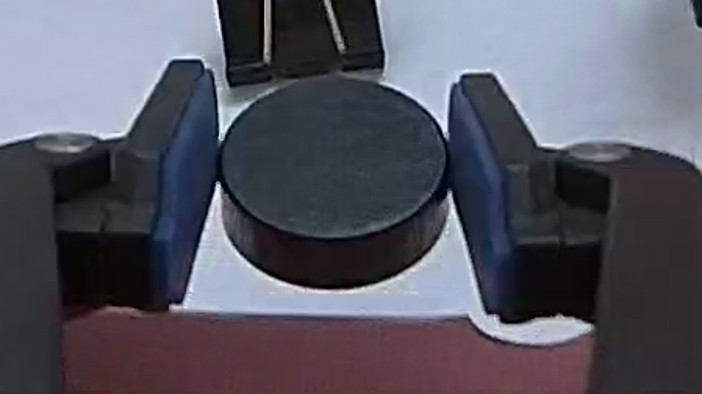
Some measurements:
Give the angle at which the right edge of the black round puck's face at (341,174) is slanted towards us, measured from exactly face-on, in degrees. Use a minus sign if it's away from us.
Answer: 5
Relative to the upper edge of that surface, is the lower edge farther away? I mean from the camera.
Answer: No.
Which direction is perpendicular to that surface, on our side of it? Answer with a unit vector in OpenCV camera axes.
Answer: [-0.06, -0.70, -0.71]
